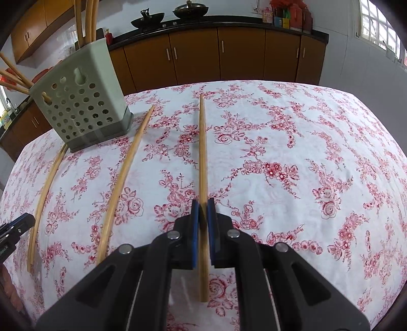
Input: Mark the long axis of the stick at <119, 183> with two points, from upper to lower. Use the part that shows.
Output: <154, 105> and <100, 266>
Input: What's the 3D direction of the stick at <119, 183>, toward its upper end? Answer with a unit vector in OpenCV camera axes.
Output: (0.02, -0.78, 0.62)
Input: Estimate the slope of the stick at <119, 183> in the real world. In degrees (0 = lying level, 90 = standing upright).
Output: 0 degrees
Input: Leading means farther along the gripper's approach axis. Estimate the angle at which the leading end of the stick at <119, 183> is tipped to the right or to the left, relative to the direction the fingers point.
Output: 2 degrees to the right
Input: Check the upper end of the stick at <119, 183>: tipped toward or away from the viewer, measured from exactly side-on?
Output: away from the viewer
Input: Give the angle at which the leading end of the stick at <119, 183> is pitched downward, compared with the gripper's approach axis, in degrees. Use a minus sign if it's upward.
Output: -37
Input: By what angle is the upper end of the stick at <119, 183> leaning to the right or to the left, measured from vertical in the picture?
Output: 19 degrees to the right
